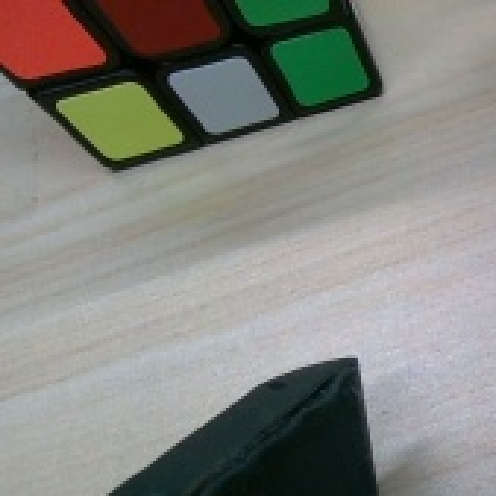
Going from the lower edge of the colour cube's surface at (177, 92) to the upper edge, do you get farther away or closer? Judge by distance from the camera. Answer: Closer.
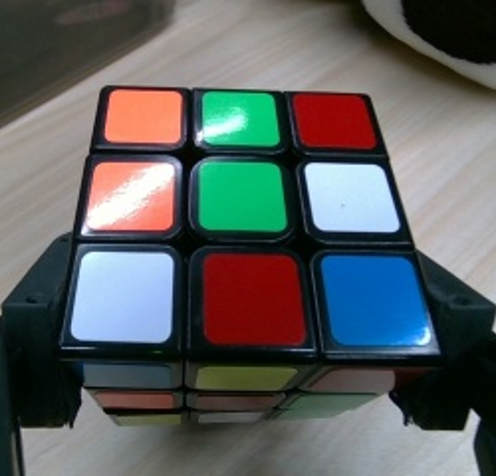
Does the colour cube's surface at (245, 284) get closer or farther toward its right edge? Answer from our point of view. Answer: Farther.
